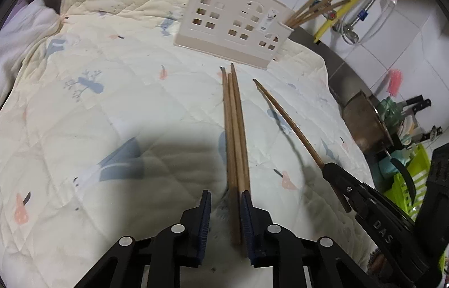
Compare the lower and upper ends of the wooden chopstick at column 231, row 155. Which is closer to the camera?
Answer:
The lower end
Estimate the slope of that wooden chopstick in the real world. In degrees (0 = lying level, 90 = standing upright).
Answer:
0 deg
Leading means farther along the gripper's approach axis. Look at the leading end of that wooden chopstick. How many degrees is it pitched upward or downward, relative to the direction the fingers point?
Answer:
Upward by 42 deg
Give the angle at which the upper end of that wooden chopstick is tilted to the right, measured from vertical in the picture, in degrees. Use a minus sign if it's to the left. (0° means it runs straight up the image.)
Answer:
-4
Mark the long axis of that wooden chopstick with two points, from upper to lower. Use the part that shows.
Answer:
column 224, row 66 and column 236, row 244
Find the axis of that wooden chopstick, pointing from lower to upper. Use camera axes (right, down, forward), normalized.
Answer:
x=-0.04, y=-0.82, z=0.57
